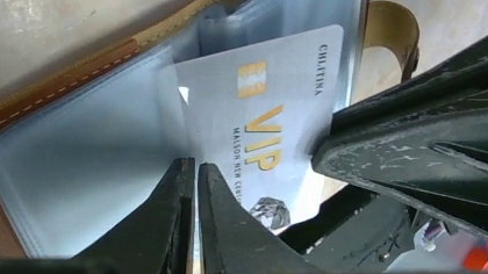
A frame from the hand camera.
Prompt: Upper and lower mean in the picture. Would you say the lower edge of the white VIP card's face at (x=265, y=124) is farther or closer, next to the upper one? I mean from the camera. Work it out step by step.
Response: Normal (right, down, forward): [0.43, 0.57, -0.71]
Result: Farther

